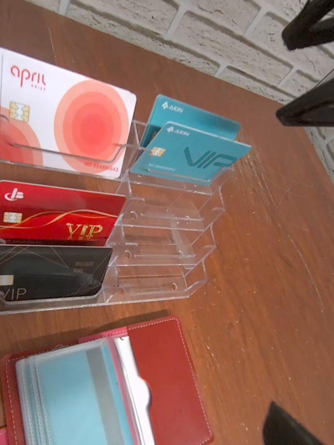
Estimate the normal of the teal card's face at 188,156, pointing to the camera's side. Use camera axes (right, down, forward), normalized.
(0.52, 0.43, -0.74)
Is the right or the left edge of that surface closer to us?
left
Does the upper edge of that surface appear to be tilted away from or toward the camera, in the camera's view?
toward
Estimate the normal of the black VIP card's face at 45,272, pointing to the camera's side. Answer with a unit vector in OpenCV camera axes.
(0.49, 0.53, -0.69)
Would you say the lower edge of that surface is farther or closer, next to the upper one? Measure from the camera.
farther
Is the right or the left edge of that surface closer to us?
left
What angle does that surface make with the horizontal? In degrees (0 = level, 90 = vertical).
61 degrees
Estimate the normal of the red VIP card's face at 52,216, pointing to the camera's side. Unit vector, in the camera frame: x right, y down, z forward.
(0.39, 0.72, -0.58)
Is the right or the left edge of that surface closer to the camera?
left
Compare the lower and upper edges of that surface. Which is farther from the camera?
lower
